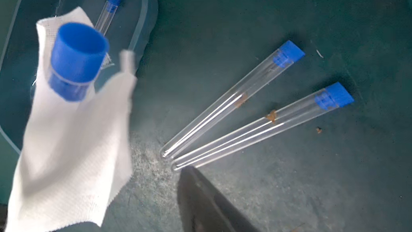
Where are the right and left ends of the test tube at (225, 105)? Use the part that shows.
(297, 46) and (161, 156)

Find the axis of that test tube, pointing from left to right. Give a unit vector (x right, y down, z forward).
(0.74, -0.62, -0.26)

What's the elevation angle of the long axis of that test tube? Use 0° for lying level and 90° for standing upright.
1°.

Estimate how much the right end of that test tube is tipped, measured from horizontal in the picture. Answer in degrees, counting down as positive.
-39

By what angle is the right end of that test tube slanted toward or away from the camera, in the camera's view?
Toward by 12°.

